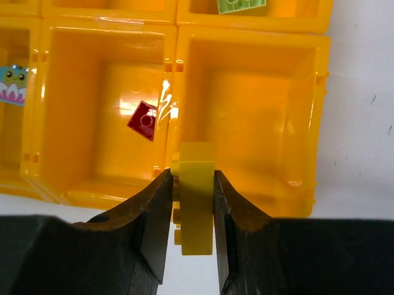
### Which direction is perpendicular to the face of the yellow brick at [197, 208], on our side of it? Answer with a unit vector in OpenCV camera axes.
[0.02, 0.33, -0.95]

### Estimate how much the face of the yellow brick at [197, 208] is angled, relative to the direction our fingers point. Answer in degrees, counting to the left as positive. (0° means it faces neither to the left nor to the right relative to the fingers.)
-3

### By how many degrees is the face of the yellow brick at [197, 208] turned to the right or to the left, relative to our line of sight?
Right by 1 degree

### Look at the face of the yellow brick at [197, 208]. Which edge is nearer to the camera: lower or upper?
Upper

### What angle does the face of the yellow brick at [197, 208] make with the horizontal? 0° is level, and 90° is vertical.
18 degrees

